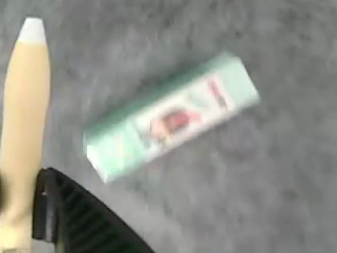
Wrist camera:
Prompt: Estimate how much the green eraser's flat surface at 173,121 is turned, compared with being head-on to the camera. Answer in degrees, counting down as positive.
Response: 17

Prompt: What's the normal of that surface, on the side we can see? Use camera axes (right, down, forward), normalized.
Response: (0.20, 0.29, -0.94)

